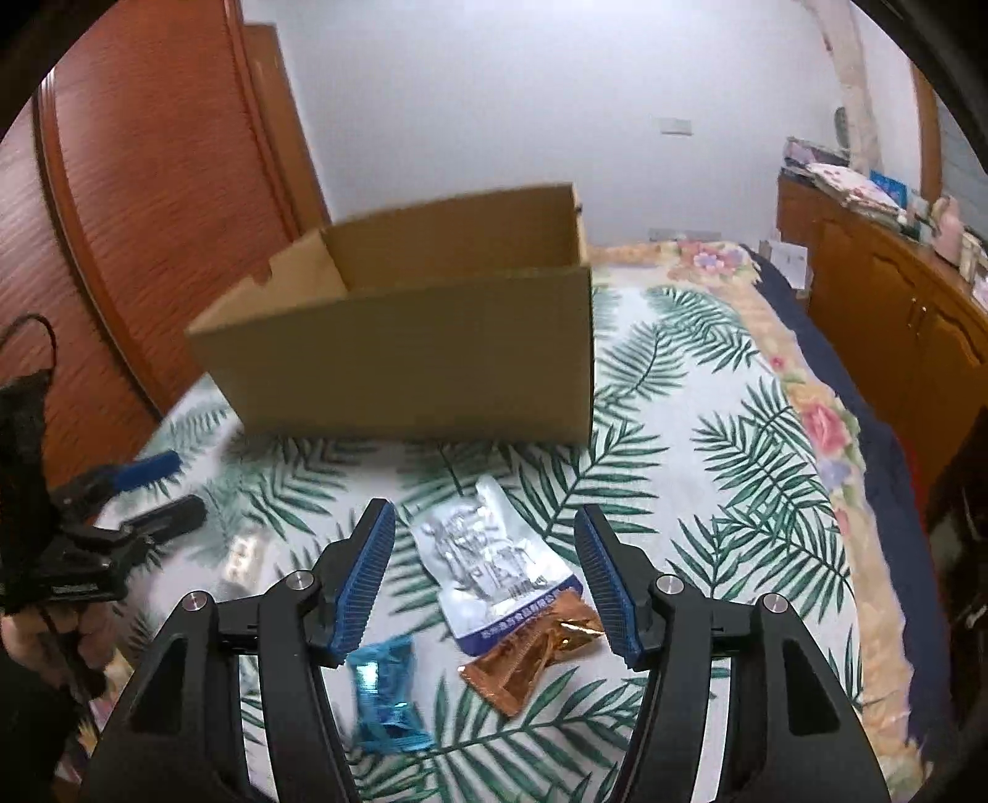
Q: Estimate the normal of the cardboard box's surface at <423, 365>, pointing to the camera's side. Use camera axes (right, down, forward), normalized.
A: (-0.14, 0.71, -0.69)
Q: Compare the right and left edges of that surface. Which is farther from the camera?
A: The left edge.
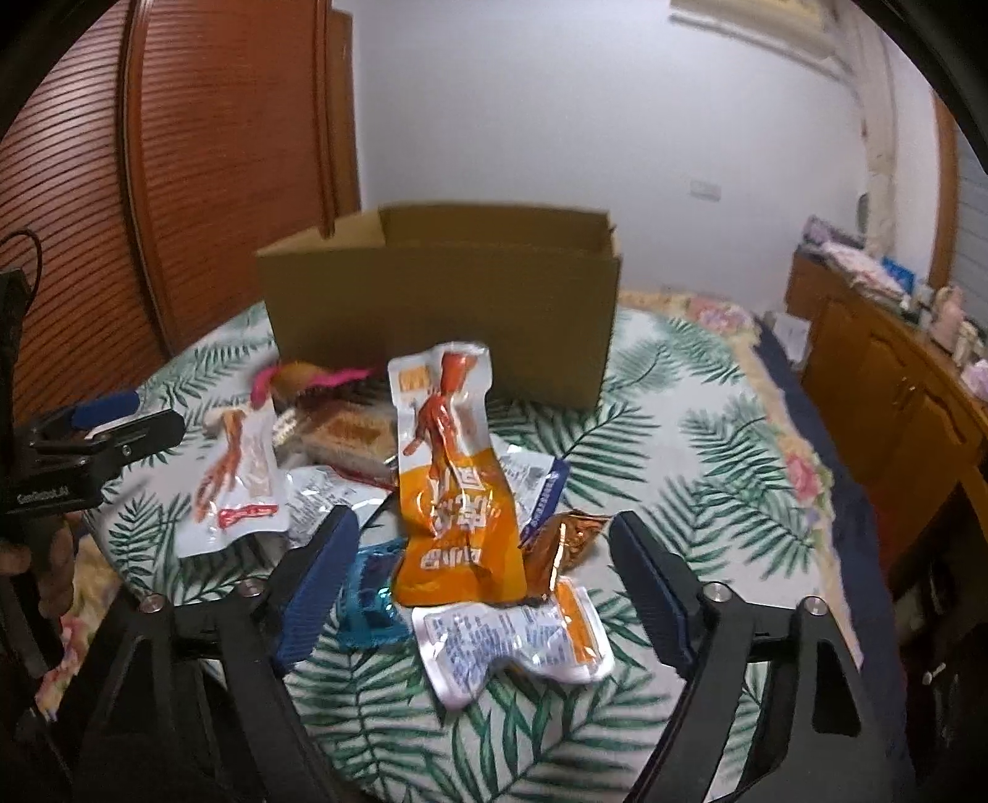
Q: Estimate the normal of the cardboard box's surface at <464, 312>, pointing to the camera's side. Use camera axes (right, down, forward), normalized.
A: (-0.24, 0.61, -0.75)
